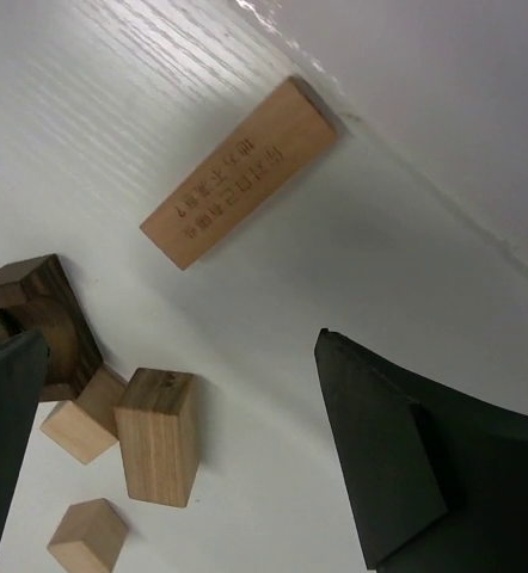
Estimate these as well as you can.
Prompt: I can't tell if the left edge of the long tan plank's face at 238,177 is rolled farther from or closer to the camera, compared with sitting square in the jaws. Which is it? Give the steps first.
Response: Normal (right, down, forward): [-0.10, 0.44, -0.89]
Line between the fingertips: [0.99, -0.01, 0.14]
Result: Farther from the camera.

